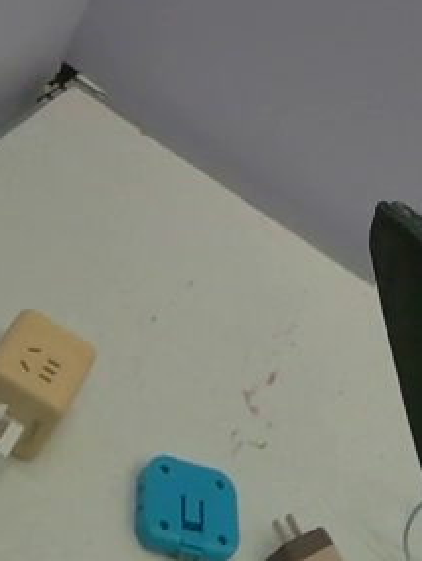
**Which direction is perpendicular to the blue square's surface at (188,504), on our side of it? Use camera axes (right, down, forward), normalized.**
(0.46, -0.62, -0.63)

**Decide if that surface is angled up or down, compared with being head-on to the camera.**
up

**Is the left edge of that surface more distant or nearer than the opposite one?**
nearer

